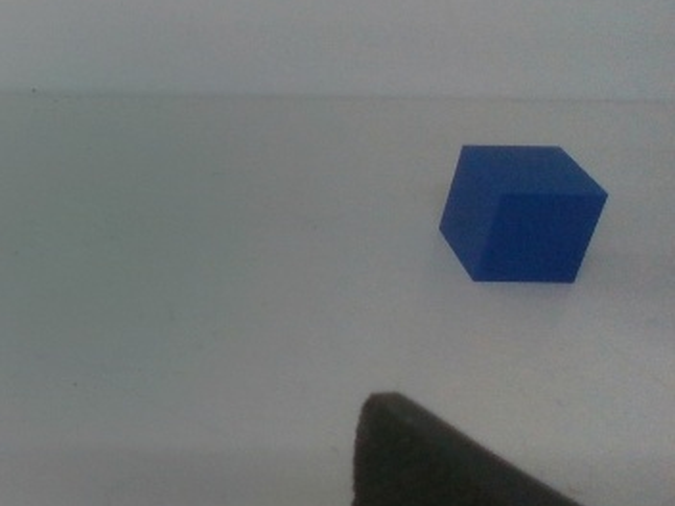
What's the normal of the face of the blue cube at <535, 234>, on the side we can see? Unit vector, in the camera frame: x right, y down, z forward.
(0.20, 0.61, -0.76)
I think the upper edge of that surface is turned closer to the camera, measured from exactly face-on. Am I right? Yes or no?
yes
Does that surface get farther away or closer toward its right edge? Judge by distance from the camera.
farther away
